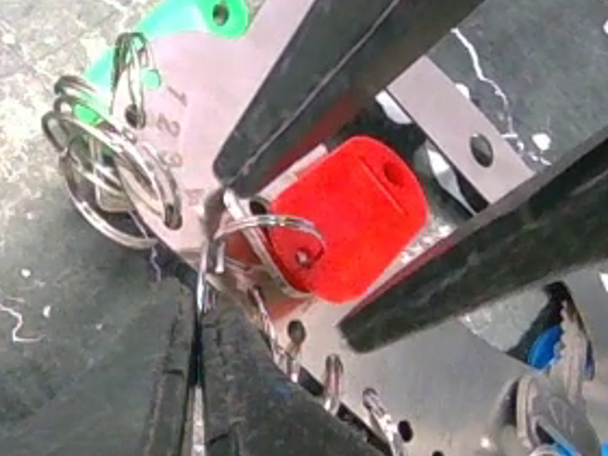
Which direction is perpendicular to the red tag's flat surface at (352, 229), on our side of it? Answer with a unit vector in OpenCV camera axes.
[0.38, -0.07, -0.92]
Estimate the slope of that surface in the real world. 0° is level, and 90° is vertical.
6 deg.
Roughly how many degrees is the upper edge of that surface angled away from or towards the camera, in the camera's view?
4 deg away.
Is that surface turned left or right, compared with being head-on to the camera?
Right.
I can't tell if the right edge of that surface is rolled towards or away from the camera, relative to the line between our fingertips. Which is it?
Away.
